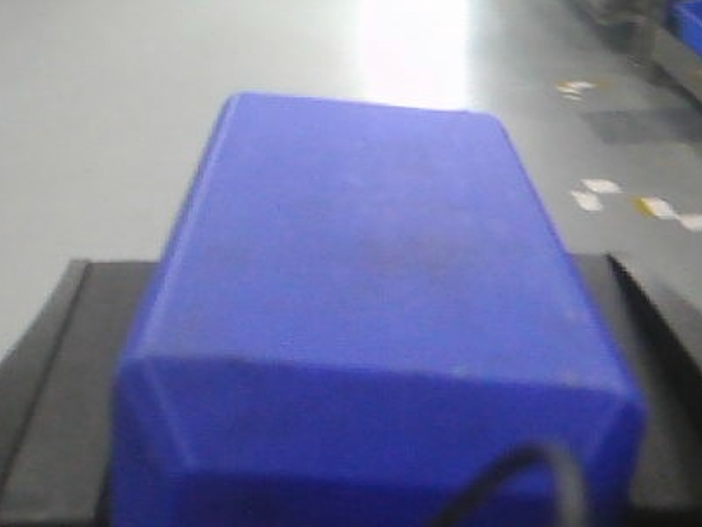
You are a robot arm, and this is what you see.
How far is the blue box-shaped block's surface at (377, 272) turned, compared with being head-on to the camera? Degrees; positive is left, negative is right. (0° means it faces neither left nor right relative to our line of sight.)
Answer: -7
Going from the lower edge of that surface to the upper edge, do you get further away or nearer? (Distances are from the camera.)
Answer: Further away
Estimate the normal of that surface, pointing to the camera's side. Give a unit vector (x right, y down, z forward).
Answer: x=0.06, y=-0.81, z=-0.58
